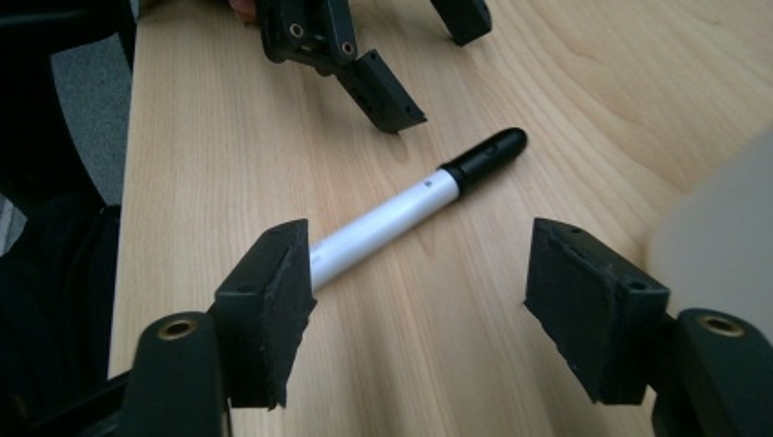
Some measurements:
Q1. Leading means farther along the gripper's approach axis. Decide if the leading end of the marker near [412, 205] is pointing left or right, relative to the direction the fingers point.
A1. Right.

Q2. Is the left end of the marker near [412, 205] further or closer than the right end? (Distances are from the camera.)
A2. Closer.

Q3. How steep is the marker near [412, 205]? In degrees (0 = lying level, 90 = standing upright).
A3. 2 degrees.

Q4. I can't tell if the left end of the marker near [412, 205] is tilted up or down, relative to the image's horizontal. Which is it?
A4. Down.

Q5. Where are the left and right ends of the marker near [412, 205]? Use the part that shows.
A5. [303, 274] and [526, 133]

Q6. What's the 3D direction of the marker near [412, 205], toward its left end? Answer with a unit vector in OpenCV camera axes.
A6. (-0.81, 0.51, -0.30)

